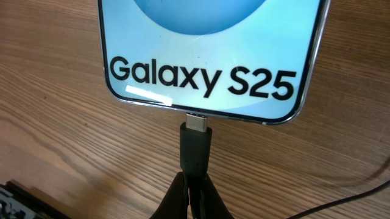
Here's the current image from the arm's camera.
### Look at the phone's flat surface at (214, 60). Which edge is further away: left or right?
The left edge

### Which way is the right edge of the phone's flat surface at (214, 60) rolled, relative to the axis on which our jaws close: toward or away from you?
Toward me

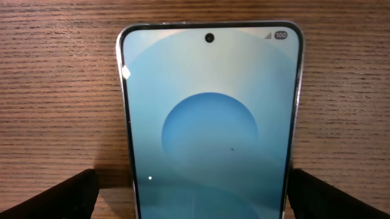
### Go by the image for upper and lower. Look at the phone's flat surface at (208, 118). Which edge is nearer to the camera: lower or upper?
The upper edge

